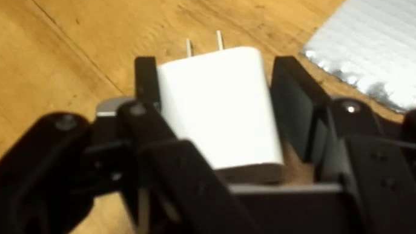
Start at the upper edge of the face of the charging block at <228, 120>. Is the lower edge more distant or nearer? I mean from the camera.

Nearer

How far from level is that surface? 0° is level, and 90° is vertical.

15 degrees

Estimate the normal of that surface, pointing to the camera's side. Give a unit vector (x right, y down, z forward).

[-0.02, -0.29, -0.96]

